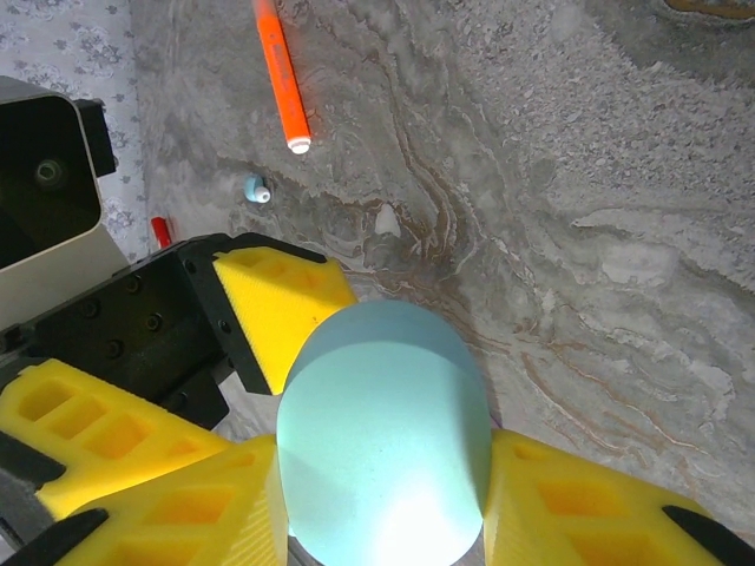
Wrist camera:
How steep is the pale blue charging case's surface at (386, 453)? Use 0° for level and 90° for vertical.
48°
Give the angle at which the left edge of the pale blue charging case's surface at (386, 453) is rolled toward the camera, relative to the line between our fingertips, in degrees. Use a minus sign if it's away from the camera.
-2
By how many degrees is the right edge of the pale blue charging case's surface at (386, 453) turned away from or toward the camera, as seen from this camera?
toward by 2°
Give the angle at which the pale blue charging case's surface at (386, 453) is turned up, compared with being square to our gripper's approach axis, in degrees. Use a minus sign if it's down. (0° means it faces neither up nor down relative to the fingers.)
17
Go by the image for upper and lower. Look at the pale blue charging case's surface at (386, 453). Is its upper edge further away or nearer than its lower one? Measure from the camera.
nearer
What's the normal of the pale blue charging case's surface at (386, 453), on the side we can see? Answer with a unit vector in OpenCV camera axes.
x=-0.04, y=0.15, z=-0.99
